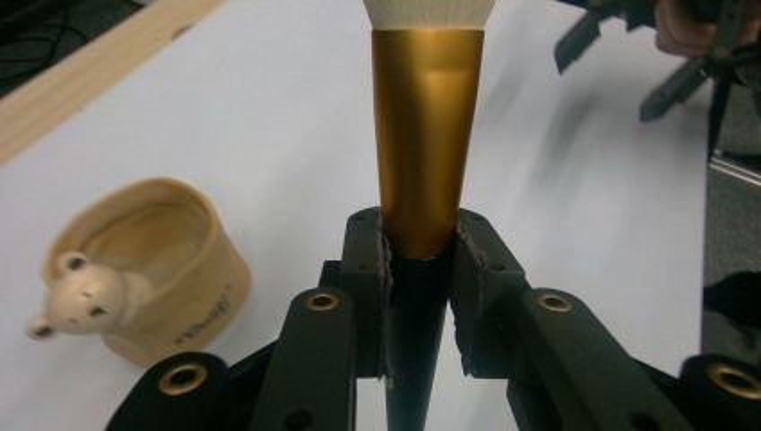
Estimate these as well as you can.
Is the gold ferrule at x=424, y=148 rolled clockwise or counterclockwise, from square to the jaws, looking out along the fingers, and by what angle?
3 deg clockwise
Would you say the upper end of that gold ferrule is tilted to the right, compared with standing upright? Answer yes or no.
No
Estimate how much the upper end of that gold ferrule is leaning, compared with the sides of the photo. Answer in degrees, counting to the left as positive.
-6
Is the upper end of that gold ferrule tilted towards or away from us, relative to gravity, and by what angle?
30 deg away from us
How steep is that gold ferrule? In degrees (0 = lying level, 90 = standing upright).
59 deg
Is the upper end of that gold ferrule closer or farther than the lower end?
Closer
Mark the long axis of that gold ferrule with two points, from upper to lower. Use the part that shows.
x=436, y=28 and x=413, y=257
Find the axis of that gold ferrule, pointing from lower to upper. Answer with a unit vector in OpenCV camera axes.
[0.04, -0.88, -0.47]
